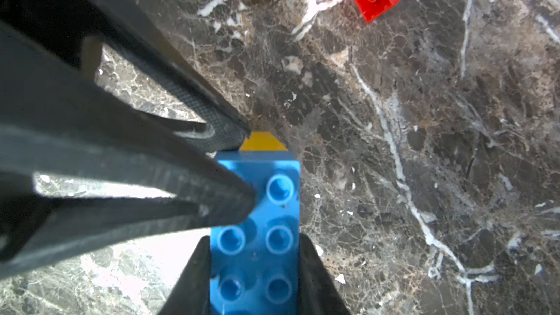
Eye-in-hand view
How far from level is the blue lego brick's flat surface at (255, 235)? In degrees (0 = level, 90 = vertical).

3 degrees

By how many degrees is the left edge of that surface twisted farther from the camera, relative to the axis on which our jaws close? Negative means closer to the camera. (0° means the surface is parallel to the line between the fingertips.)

-1

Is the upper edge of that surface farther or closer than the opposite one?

closer

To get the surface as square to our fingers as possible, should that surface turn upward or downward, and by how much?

turn it 26 degrees downward

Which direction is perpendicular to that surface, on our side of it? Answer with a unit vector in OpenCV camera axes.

(0.14, 0.17, -0.98)

